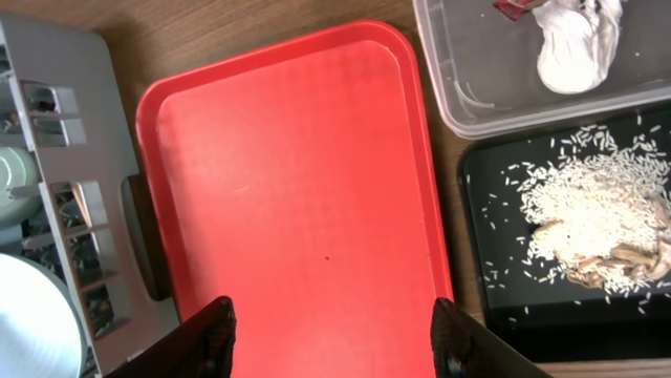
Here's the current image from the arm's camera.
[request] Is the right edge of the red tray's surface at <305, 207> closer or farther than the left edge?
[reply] Closer.
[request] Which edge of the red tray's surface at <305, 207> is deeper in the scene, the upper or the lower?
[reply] The lower edge.
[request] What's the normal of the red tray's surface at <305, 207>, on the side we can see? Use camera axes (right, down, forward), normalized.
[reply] [-0.25, 0.14, -0.96]
